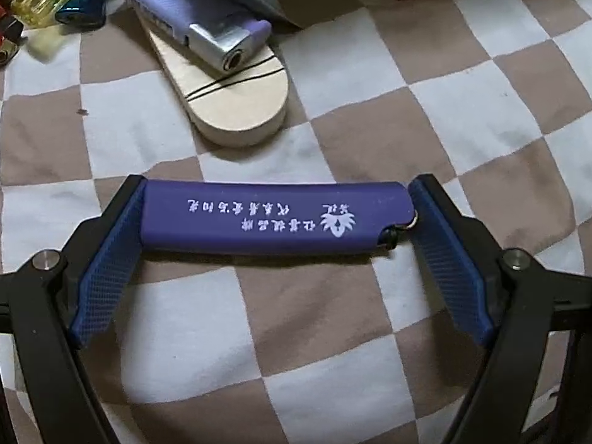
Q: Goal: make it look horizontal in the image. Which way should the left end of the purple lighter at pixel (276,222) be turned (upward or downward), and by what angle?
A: turn it 1 degree down
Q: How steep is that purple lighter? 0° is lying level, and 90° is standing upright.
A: 0 degrees
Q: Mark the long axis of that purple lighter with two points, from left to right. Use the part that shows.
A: (137,213) and (416,218)
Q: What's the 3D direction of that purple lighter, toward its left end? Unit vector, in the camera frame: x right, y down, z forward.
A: (-1.00, -0.01, -0.04)
